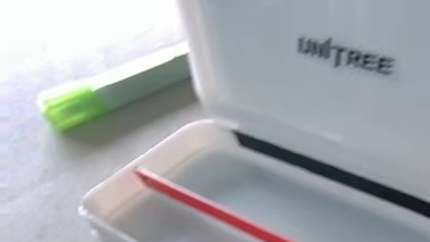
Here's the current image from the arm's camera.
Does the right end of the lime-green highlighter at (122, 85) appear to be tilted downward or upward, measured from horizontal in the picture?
up

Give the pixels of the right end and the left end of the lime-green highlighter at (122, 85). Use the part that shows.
(193, 56) and (45, 117)

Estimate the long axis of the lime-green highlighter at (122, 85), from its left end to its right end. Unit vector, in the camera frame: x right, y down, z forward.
[0.88, -0.44, 0.17]

